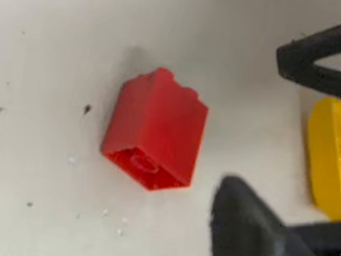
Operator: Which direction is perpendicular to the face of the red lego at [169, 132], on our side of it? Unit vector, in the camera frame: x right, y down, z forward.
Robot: (0.64, -0.13, -0.76)
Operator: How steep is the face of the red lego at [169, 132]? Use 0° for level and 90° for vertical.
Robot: 3°
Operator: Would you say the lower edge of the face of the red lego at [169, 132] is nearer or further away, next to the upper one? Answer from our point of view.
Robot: nearer
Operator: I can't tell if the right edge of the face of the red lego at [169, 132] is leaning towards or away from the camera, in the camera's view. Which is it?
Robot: away
